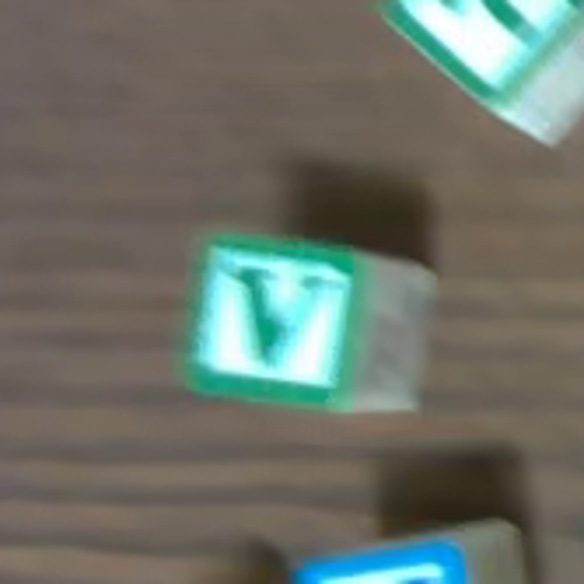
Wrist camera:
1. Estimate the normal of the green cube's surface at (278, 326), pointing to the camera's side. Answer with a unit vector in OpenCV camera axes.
(-0.49, -0.07, -0.87)
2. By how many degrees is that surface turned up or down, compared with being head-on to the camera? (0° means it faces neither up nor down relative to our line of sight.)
3 degrees up
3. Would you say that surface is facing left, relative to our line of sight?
Yes
